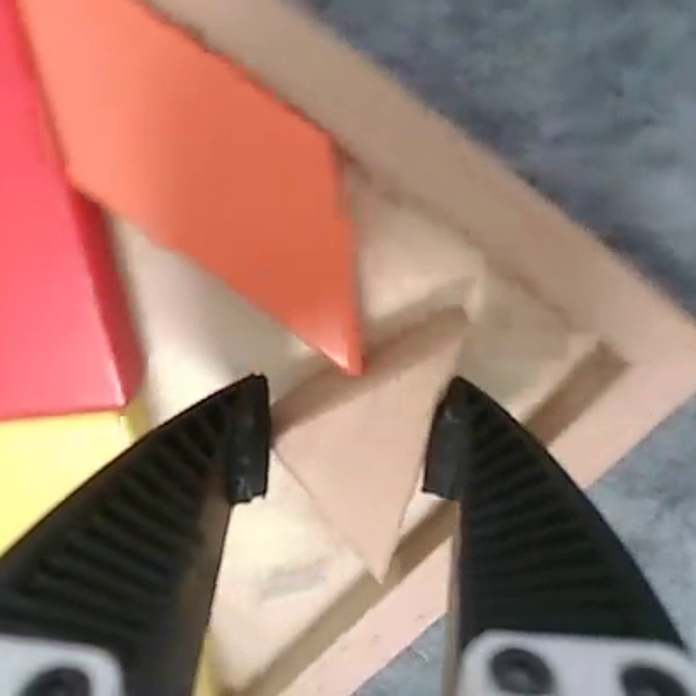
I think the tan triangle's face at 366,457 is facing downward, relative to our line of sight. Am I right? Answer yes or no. Yes.
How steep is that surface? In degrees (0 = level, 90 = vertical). 4 degrees.
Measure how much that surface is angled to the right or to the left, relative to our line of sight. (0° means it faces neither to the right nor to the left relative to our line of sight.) Left by 4 degrees.
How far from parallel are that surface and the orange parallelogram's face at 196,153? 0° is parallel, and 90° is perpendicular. 4 degrees.
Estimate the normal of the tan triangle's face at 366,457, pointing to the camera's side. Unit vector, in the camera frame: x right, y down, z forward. [-0.08, 0.44, -0.89]
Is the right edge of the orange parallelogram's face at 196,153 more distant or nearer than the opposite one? Nearer.
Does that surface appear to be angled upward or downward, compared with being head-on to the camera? Down.
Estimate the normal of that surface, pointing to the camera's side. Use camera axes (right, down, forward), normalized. [-0.12, 0.50, -0.86]
